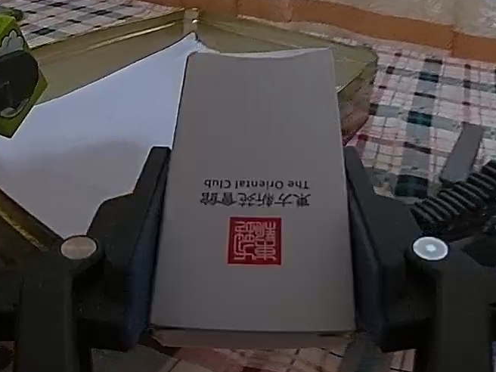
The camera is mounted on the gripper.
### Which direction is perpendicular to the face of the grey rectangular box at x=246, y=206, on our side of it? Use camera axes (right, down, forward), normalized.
(-0.06, -0.45, -0.89)

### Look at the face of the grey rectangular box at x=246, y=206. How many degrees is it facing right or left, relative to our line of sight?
left by 4 deg

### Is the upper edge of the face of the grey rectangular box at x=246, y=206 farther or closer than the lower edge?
farther

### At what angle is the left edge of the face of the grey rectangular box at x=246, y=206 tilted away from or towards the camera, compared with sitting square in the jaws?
away from the camera by 3 deg

